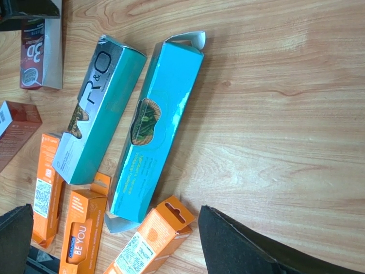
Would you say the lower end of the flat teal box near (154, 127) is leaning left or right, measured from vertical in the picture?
Left.
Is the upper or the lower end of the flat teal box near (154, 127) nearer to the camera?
Upper.
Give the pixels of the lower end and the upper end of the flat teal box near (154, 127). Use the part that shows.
(123, 219) and (188, 27)
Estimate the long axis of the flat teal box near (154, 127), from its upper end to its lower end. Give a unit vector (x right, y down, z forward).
[-0.33, 0.94, 0.13]
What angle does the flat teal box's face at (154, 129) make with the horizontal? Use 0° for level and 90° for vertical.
38 degrees.
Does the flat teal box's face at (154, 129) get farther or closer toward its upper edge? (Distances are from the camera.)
Closer.
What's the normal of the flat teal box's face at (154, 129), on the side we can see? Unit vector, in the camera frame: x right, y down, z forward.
[0.09, 0.17, -0.98]
